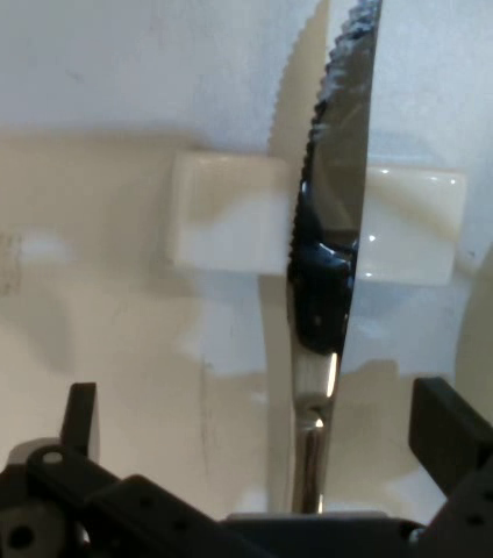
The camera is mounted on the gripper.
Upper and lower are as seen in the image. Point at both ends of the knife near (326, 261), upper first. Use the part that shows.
(354, 0) and (300, 513)

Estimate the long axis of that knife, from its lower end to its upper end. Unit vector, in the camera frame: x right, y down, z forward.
(0.05, -0.93, -0.37)

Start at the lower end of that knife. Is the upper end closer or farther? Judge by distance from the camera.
closer

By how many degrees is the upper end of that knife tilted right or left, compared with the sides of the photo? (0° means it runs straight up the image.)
6 degrees right

